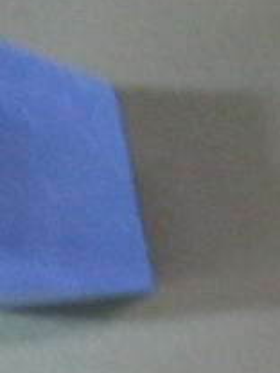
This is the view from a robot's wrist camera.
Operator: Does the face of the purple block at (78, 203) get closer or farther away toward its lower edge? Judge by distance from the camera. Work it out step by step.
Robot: Normal (right, down, forward): (0.86, -0.13, -0.49)
Result: Closer
